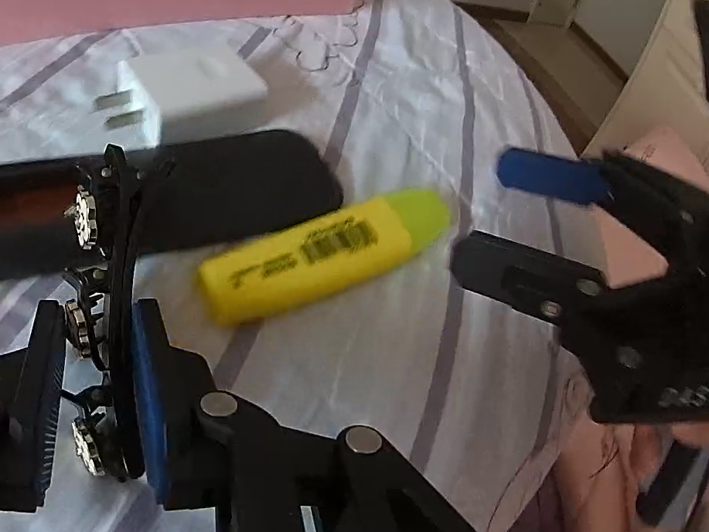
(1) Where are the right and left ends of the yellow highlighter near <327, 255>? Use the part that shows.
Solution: <445, 202> and <204, 300>
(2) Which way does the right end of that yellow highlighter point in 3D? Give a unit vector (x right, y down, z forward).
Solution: x=0.77, y=-0.31, z=0.56
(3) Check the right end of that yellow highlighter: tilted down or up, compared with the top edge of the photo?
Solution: Up
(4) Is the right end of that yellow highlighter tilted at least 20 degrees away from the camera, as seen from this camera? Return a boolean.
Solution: True
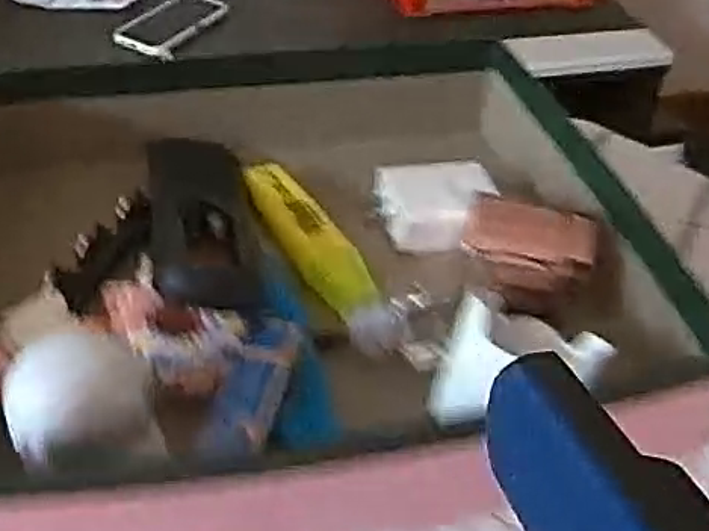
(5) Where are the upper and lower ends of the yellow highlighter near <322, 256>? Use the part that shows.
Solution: <249, 163> and <393, 349>
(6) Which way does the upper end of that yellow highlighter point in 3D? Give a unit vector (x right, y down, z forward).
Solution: x=-0.47, y=-0.58, z=0.67
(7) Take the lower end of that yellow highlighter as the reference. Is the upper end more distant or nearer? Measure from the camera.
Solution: More distant
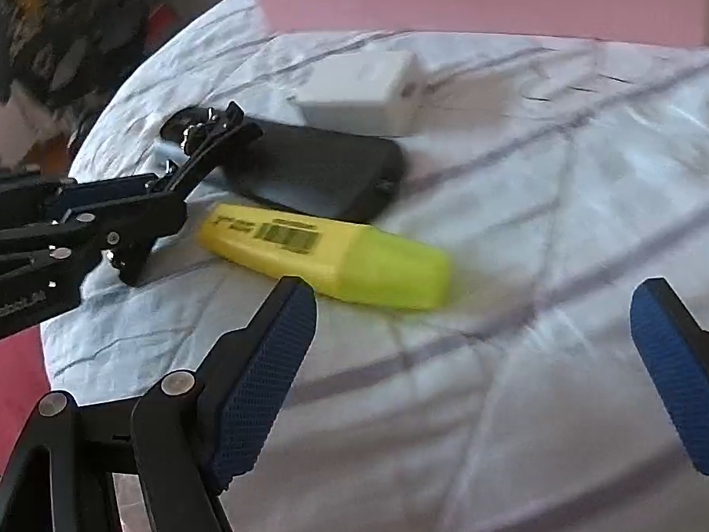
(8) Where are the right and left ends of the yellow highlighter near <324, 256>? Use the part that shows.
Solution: <448, 285> and <201, 220>
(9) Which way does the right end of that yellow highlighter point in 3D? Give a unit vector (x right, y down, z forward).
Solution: x=0.83, y=0.20, z=-0.52
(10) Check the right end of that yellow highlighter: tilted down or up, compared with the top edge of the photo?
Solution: Down
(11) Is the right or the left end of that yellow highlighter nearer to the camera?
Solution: The right end
